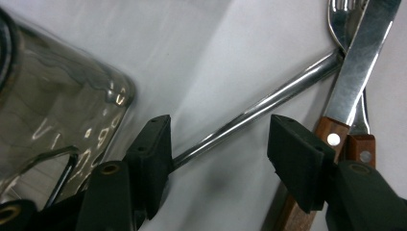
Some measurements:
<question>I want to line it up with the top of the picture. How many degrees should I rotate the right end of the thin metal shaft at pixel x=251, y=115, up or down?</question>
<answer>Turn it down by 33°.</answer>
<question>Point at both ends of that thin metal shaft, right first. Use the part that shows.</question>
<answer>x=342, y=55 and x=173, y=165</answer>
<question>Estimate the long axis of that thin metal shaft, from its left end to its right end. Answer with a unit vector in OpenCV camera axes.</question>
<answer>[0.84, -0.55, -0.02]</answer>
